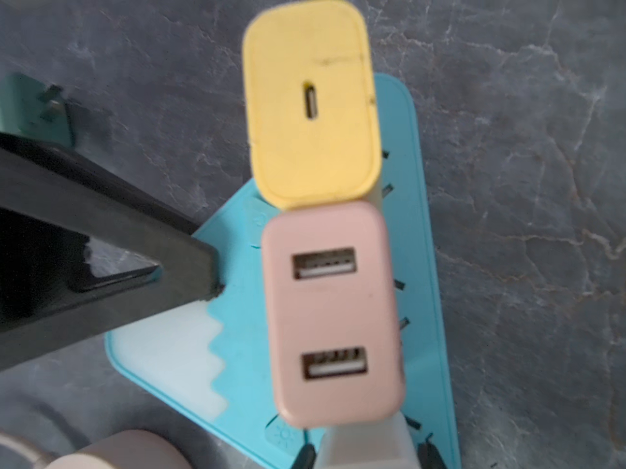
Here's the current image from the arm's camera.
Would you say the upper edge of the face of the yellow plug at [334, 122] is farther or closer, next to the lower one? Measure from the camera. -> farther
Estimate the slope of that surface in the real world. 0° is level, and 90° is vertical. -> 14 degrees
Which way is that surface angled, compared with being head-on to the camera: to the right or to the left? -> left
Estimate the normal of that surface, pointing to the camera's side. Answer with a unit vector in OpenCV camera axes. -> [-0.20, -0.20, -0.96]
